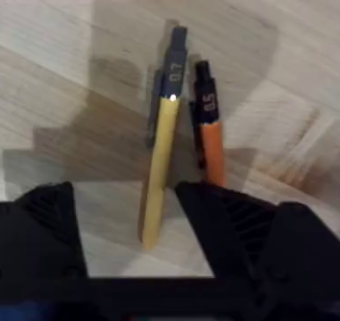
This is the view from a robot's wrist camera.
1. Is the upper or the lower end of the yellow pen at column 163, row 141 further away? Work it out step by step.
Ends: upper column 181, row 27; lower column 147, row 248
Axis, lower to upper (right, down, forward): (0.14, -0.86, -0.50)
Result: lower
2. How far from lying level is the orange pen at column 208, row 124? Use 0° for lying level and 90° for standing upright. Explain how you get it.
Ends: upper column 200, row 61; lower column 215, row 186
Axis, lower to upper (right, down, forward): (-0.15, -0.85, -0.51)
Up: (0.31, 0.52, -0.80)
Result: 5°
